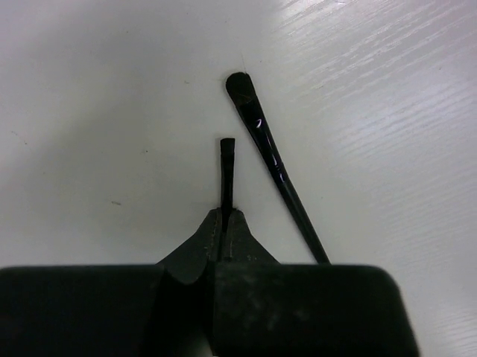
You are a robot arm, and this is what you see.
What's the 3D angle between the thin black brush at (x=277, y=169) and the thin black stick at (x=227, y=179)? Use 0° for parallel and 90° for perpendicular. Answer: 28°
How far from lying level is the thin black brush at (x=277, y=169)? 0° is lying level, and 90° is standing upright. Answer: 1°
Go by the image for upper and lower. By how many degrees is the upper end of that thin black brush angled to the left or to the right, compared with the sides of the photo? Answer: to the left by 25°
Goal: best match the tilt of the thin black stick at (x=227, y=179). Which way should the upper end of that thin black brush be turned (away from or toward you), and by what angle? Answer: turn it away from me by 1°
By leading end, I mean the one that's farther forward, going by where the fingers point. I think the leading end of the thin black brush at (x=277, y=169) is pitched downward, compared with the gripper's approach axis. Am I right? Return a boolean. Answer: false
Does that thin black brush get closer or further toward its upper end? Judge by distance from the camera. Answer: closer
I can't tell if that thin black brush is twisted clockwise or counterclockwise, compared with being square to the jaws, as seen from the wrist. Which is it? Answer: counterclockwise
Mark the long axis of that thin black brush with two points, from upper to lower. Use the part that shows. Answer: (x=232, y=74) and (x=322, y=265)
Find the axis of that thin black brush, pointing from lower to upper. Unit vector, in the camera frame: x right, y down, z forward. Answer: [-0.44, -0.80, -0.41]
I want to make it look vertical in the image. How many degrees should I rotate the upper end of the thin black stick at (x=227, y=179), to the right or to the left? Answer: turn it to the left by 1°
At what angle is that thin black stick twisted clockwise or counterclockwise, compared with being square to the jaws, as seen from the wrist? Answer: clockwise by 3°
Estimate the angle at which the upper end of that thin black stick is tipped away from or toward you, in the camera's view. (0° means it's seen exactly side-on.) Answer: toward me by 28°
